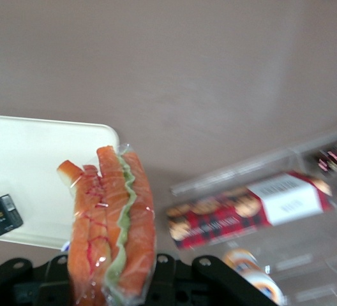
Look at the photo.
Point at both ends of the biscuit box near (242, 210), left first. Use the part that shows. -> (169, 231) and (328, 185)
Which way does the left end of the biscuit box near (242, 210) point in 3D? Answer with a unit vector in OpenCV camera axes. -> [-0.95, 0.32, 0.00]
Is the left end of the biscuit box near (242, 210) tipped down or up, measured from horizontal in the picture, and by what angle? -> 16 deg down.
